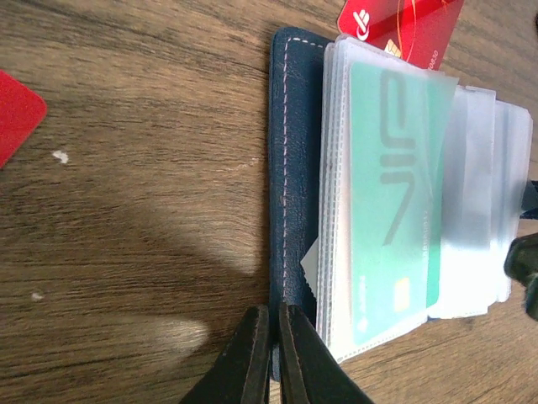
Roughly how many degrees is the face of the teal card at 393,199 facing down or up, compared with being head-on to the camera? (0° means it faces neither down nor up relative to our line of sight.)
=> down by 7°
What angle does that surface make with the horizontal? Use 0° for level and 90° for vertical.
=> 2°
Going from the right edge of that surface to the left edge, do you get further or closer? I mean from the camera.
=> closer
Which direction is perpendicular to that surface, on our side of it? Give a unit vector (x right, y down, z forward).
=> (0.56, 0.07, -0.82)
